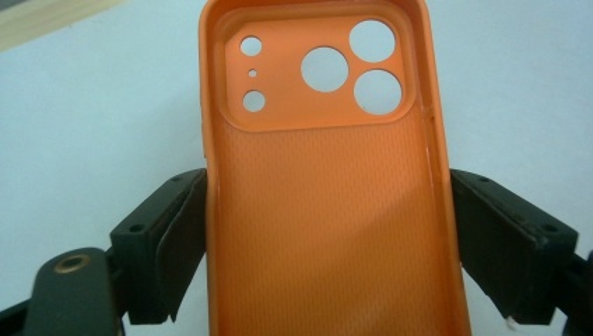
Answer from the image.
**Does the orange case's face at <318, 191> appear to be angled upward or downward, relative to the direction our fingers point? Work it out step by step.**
Normal (right, down, forward): [-0.01, -0.13, -0.99]
Fingers: [0.00, -0.32, 0.95]
Result: Upward

